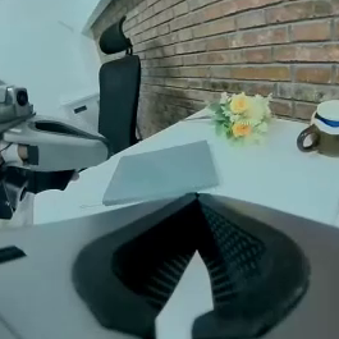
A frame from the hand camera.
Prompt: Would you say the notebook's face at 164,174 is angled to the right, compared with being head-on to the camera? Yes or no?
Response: No.

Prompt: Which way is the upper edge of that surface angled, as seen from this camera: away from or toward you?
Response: Away.

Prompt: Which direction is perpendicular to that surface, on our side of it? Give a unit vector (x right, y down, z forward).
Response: (-0.28, -0.78, -0.56)

